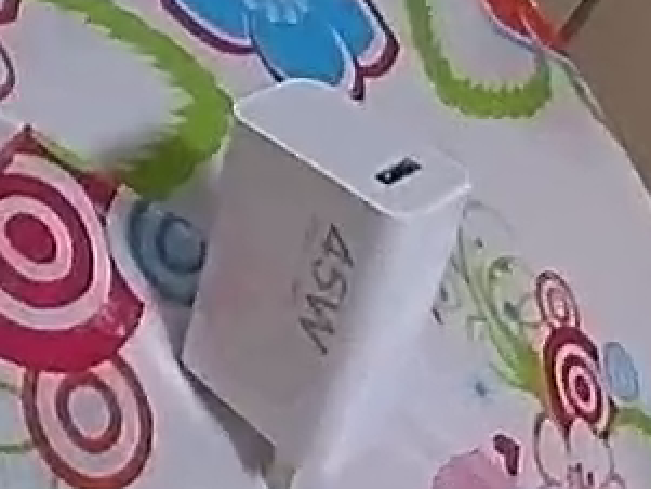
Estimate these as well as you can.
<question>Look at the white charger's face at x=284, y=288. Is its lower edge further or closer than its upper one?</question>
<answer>Further</answer>
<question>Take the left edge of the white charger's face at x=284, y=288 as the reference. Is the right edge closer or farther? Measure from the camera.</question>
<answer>Closer</answer>
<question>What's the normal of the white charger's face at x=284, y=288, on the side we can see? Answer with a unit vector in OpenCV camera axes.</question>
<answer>(-0.63, 0.29, -0.73)</answer>
